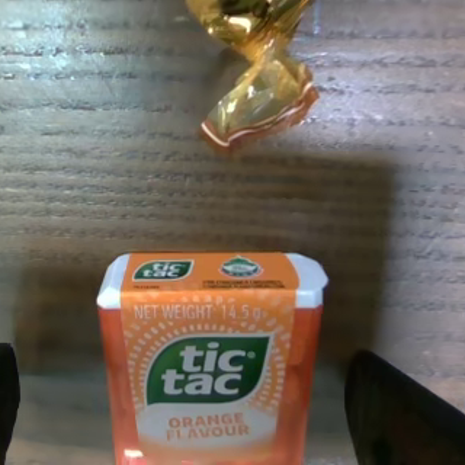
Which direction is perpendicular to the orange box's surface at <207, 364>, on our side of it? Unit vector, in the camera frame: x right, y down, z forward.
(0.02, 0.41, -0.91)

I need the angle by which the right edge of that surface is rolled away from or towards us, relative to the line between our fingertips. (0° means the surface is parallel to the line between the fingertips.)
towards by 2 degrees

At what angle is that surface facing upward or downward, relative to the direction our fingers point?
up by 6 degrees

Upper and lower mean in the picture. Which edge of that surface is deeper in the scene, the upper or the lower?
lower

